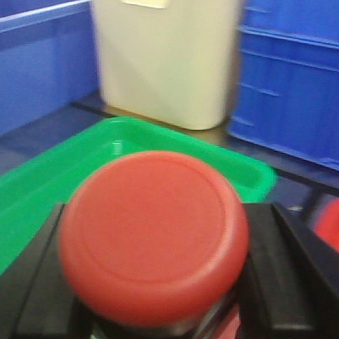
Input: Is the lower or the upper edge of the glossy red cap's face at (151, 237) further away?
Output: the upper edge
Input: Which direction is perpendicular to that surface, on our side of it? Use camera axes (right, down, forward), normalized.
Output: [0.02, -0.66, -0.75]
